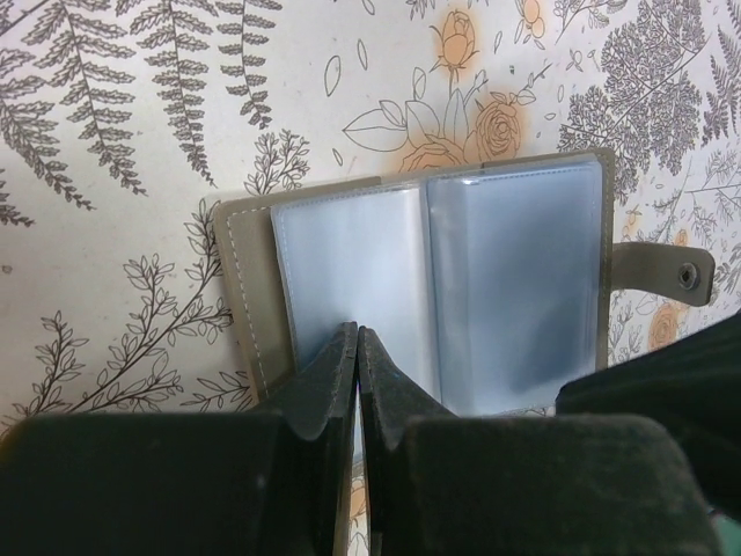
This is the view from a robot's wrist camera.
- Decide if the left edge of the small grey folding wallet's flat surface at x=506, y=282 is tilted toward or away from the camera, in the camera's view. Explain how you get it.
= Normal (right, down, forward): [0.23, 0.28, -0.93]
Result: Toward.
